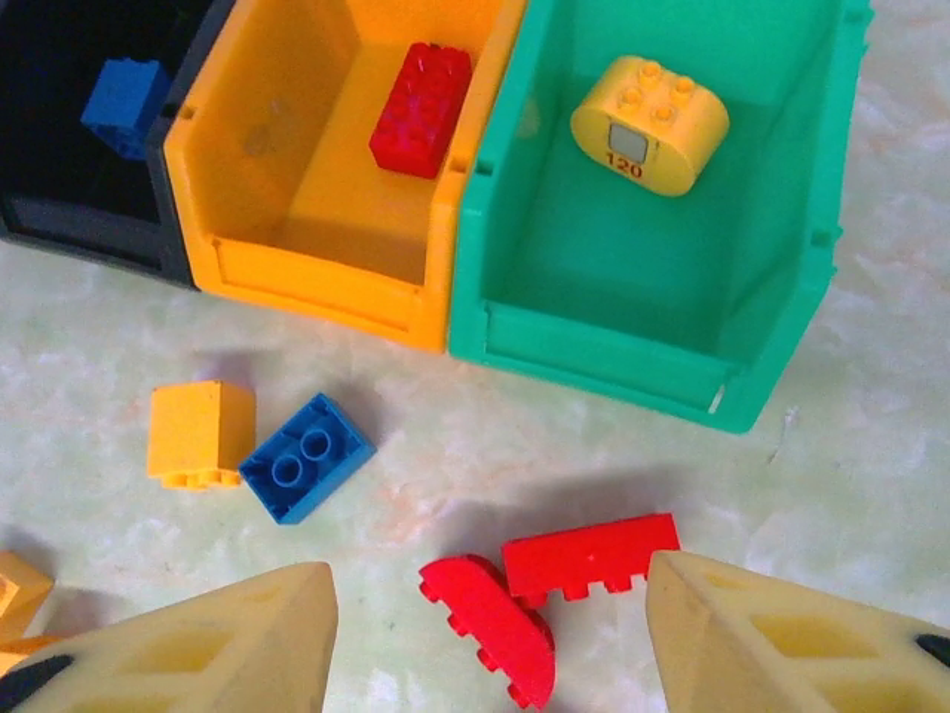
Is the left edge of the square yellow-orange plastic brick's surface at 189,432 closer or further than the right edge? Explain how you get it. Normal (right, down, forward): (-0.13, -0.28, -0.95)
Result: further
